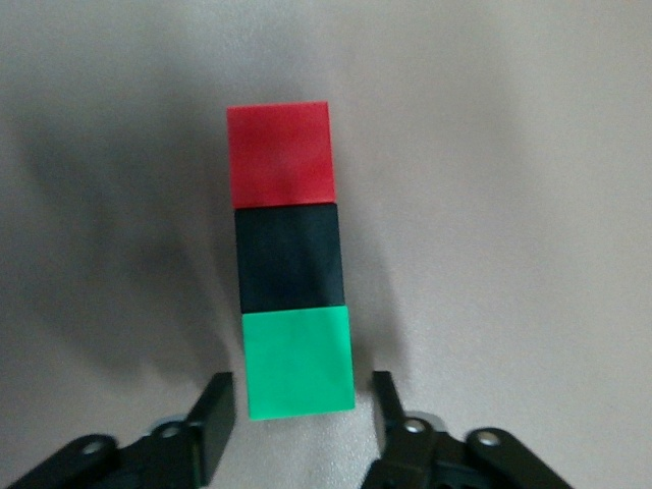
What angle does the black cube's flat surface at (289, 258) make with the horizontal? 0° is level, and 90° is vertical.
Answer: 2°
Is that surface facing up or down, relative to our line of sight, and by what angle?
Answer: 0°
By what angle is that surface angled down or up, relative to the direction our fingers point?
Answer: up by 8°
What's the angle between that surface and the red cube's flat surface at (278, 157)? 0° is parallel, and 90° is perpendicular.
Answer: 0°
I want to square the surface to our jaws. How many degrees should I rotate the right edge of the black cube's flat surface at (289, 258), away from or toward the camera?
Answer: turn it toward the camera by 4°
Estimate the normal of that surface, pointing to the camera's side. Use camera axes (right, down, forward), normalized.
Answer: x=0.07, y=-0.03, z=-1.00
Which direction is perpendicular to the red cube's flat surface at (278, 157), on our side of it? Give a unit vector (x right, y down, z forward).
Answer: x=0.07, y=-0.04, z=-1.00
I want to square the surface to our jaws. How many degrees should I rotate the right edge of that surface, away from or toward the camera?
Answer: turn it toward the camera by 4°
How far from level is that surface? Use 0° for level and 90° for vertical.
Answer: 1°
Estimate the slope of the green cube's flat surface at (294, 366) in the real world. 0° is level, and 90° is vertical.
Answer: 1°
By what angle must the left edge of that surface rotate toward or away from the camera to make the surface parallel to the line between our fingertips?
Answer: turn it away from the camera by 3°
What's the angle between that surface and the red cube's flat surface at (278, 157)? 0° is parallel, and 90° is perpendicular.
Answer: 1°
